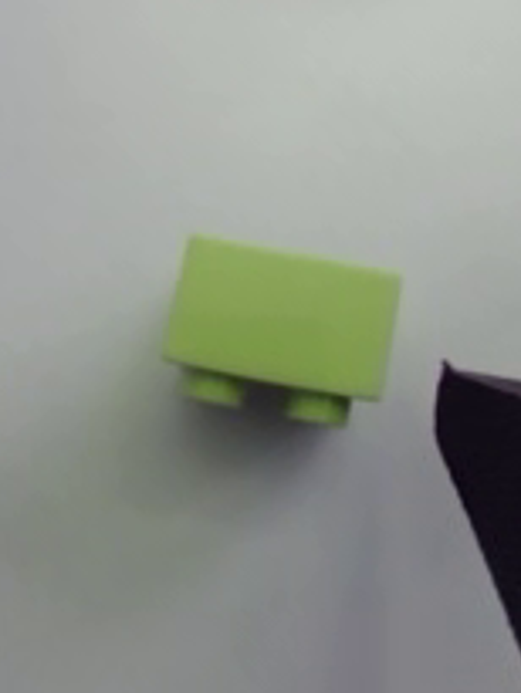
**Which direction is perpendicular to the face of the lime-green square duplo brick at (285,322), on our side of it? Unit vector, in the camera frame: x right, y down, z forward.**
[0.02, -0.07, -1.00]

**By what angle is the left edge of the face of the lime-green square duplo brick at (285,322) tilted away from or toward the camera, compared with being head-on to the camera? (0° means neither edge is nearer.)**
3° toward the camera

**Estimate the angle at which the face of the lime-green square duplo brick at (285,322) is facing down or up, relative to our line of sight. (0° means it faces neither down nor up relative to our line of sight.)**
6° up

